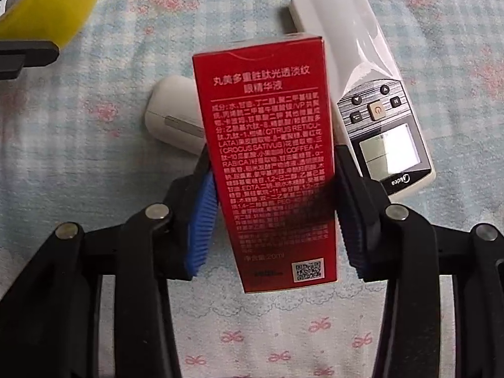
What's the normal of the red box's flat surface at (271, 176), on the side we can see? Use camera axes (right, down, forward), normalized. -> [-0.02, 0.45, -0.89]
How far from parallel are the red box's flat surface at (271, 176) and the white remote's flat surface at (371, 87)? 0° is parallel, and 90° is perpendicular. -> 21 degrees
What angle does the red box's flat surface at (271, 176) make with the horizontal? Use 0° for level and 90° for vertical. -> 21 degrees
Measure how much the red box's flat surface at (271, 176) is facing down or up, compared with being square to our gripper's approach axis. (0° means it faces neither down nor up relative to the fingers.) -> 9 degrees up
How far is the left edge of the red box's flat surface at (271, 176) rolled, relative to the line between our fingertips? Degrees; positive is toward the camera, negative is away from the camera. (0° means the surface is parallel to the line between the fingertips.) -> 3
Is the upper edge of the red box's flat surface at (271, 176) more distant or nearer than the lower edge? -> nearer
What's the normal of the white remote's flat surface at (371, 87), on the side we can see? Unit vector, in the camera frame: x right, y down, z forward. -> [0.01, 0.10, -0.99]
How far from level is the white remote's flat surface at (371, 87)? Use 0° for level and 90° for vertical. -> 0 degrees
